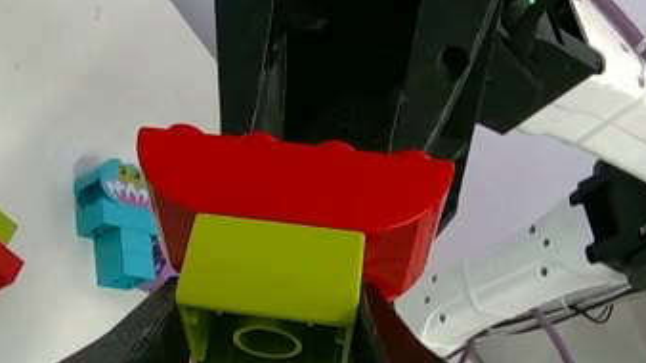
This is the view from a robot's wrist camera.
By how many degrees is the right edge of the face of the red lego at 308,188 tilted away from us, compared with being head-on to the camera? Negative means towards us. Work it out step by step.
Normal (right, down, forward): x=0.03, y=-0.50, z=-0.86
Result: 1
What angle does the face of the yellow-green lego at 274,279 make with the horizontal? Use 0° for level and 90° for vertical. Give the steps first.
Normal (right, down, forward): x=0.03, y=-0.52, z=-0.85
Up: x=0.82, y=-0.37, z=-0.45
Result: 53 degrees.
